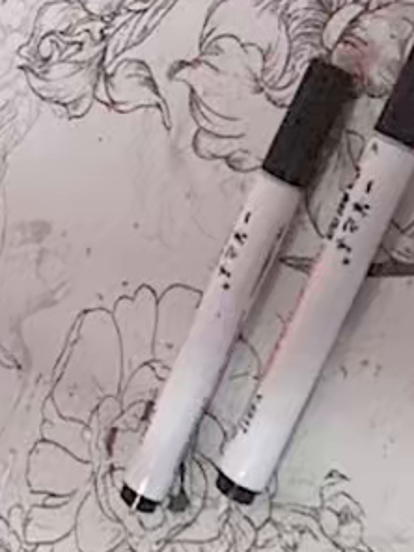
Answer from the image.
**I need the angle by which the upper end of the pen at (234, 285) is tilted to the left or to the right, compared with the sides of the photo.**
24° to the right

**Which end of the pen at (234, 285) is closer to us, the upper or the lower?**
the upper end

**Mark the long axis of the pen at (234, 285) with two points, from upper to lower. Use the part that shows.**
(334, 63) and (134, 508)

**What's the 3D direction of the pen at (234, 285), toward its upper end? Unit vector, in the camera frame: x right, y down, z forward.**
(0.42, -0.89, -0.19)

